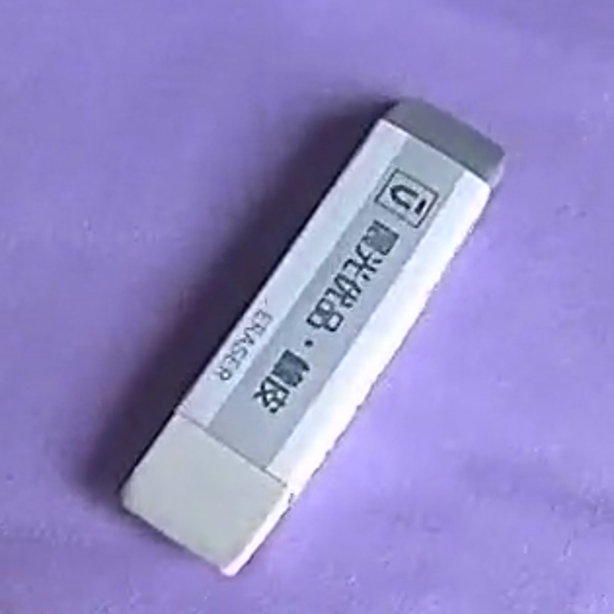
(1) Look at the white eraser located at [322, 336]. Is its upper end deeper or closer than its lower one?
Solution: deeper
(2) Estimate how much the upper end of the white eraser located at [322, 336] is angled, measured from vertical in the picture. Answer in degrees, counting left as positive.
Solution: -32
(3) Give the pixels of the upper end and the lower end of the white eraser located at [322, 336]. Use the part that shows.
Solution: [456, 116] and [180, 551]
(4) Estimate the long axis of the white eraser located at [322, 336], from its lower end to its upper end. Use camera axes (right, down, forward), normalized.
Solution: [0.52, -0.79, 0.34]
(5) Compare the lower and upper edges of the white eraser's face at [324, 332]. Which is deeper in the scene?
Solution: the upper edge
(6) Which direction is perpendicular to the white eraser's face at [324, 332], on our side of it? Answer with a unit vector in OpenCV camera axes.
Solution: [0.11, -0.33, -0.94]
